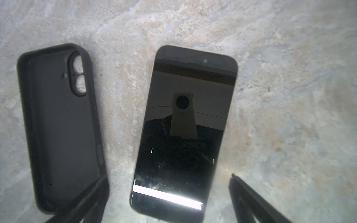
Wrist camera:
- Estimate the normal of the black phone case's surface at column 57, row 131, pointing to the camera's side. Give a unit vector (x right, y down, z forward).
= [-0.06, 0.02, -1.00]
